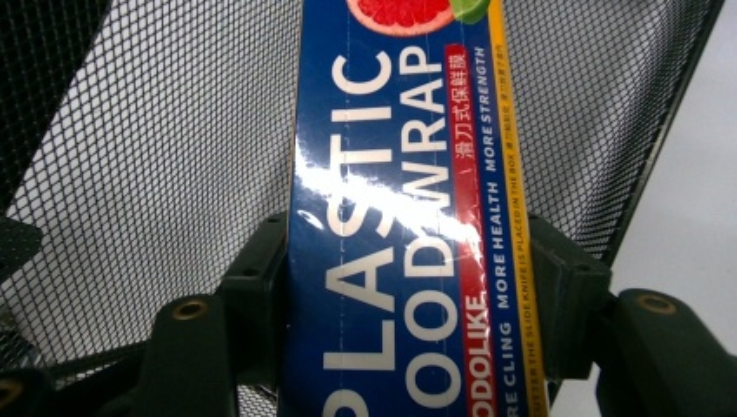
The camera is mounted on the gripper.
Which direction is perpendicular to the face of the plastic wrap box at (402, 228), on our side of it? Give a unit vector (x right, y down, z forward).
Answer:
x=-0.07, y=-0.23, z=-0.97
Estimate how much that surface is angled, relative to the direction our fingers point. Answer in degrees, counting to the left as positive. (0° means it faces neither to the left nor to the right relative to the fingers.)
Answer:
5
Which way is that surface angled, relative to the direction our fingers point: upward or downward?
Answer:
Upward
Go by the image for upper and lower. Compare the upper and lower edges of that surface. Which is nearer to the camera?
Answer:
The lower edge
